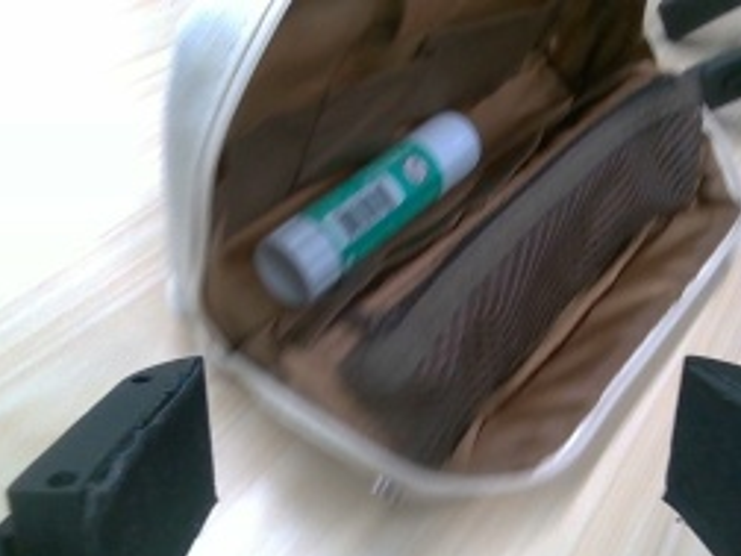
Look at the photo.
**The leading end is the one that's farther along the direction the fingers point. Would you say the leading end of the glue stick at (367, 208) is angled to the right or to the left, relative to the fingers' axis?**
Right.

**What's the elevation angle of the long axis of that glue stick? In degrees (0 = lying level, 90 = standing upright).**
2°.

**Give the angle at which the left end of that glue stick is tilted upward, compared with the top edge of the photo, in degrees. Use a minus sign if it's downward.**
-37

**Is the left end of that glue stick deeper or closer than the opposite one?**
Closer.

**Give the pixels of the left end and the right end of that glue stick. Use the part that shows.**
(265, 286) and (474, 128)

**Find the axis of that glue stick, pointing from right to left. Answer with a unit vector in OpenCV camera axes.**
(-0.66, 0.55, -0.51)

